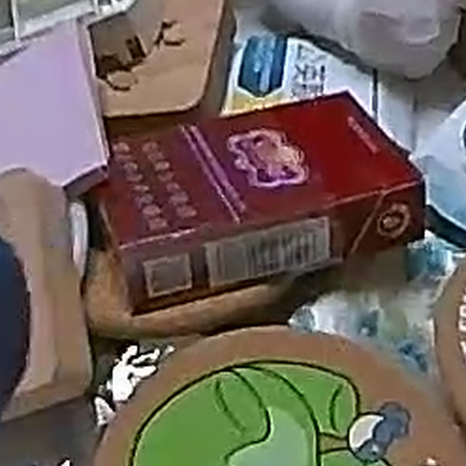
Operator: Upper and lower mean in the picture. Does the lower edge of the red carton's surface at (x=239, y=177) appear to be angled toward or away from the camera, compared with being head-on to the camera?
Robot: toward
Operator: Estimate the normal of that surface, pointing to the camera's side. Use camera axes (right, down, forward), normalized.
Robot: (-0.05, -0.80, -0.59)
